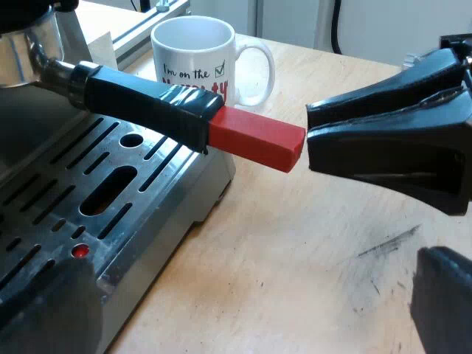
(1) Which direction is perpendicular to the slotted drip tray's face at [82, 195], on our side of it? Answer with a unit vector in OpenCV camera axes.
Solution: (0.00, -0.75, -0.66)
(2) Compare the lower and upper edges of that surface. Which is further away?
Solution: upper
